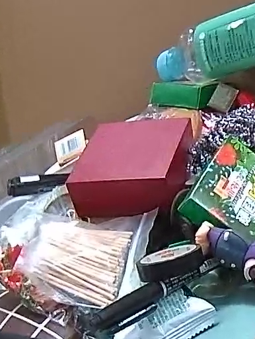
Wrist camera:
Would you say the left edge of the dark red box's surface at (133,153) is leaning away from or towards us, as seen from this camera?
Away
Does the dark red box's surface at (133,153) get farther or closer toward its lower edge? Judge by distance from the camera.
Closer
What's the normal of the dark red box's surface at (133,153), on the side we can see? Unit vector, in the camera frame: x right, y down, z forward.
x=-0.26, y=-0.76, z=-0.59
